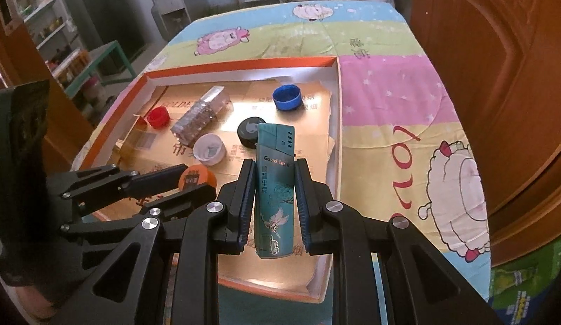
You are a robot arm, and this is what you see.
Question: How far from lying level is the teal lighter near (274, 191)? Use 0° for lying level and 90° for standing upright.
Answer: 21 degrees.

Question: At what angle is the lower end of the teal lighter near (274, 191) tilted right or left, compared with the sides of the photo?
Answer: 1 degree left.

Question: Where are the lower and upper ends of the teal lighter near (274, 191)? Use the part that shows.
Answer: (273, 258) and (275, 123)

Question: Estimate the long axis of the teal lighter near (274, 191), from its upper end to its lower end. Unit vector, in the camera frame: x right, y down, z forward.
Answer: x=-0.01, y=0.99, z=-0.16

